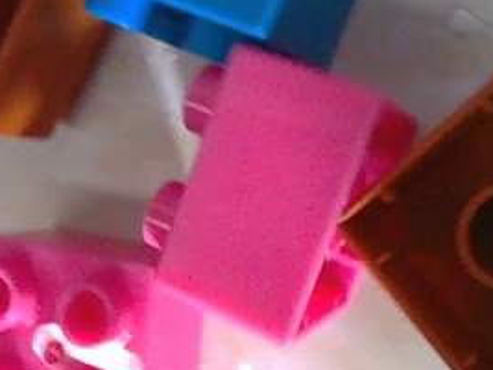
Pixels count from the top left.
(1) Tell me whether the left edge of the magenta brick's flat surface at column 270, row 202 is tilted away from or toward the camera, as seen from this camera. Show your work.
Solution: Normal (right, down, forward): (-0.34, -0.01, -0.94)
Result: away from the camera
